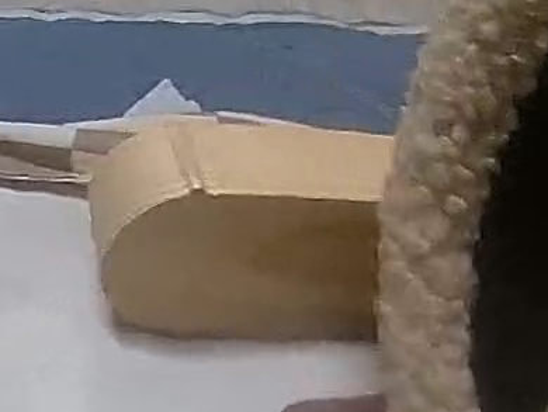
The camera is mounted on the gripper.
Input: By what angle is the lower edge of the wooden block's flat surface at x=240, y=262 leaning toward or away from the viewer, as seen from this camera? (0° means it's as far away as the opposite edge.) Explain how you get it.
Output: Normal (right, down, forward): x=0.14, y=0.54, z=-0.83
Result: away by 37 degrees
